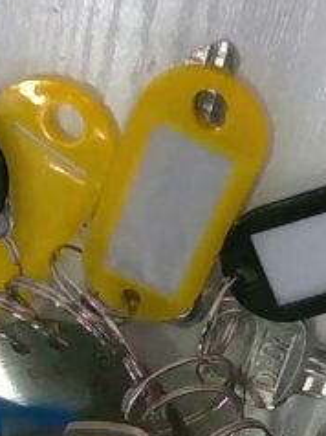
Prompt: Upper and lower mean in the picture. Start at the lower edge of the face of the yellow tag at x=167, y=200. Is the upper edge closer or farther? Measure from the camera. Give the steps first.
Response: Normal (right, down, forward): x=-0.26, y=0.35, z=-0.90
Result: closer

